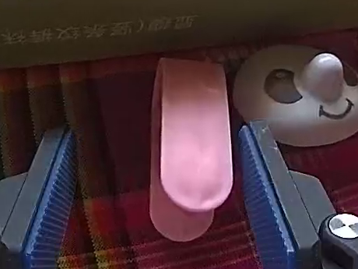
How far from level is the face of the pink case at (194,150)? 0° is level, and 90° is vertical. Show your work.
Normal (right, down, forward): x=0.22, y=-0.45, z=-0.87
Up: x=0.18, y=-0.38, z=-0.91
Result: 5 deg.
